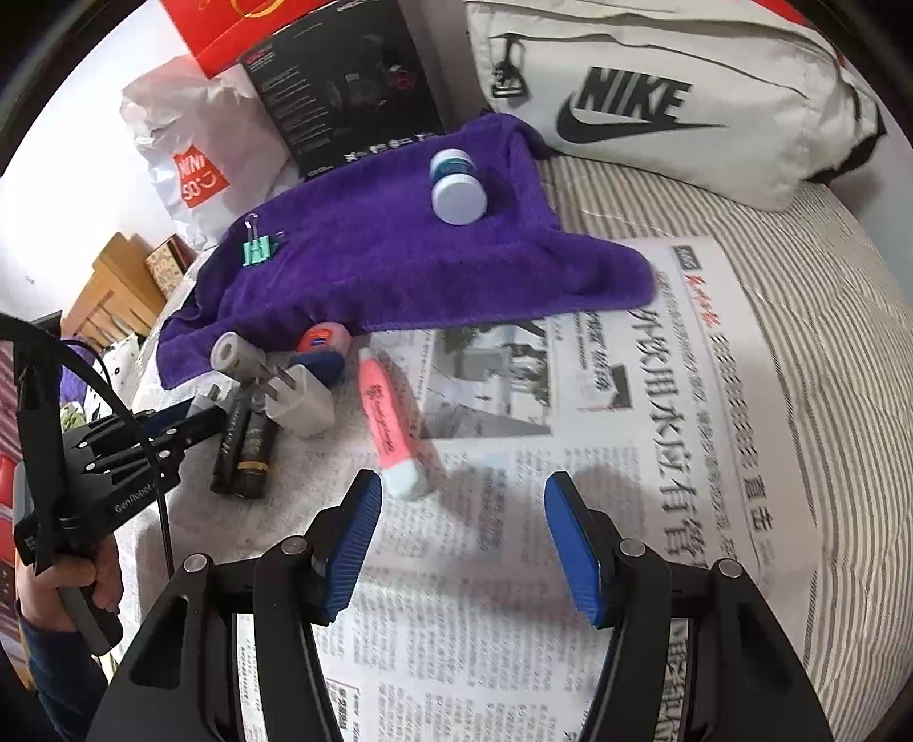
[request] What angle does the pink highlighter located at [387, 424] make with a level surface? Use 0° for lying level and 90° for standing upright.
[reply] 1°.
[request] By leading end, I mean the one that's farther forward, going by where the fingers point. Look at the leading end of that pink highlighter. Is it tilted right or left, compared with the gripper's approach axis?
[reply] Left.
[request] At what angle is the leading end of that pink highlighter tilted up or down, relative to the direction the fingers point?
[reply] 38° up.
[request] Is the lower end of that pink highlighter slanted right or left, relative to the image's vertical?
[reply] Right.
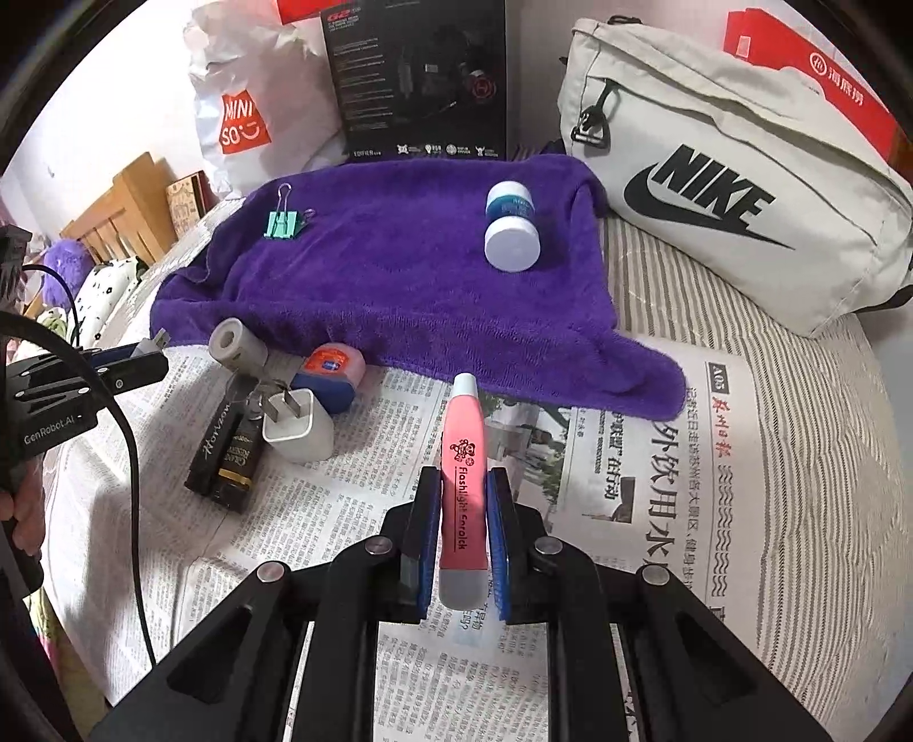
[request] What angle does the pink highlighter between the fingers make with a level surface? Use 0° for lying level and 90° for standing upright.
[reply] 1°.
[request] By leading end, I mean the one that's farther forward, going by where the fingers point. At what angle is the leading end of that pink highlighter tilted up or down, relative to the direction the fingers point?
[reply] 40° up.
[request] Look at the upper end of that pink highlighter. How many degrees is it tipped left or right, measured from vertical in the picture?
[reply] 0°.
